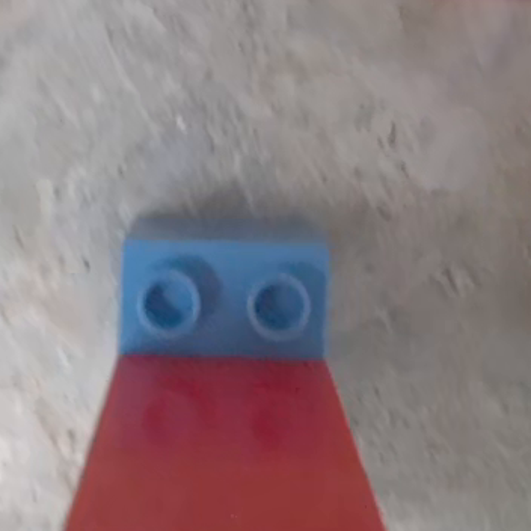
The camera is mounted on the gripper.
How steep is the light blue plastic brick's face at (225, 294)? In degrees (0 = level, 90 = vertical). 5 deg.
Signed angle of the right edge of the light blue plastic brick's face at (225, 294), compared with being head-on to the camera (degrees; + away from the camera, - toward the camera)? 1
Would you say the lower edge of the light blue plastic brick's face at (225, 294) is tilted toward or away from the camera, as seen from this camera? Away.
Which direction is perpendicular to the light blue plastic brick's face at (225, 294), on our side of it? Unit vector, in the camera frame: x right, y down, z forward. (0.06, 0.13, -0.99)
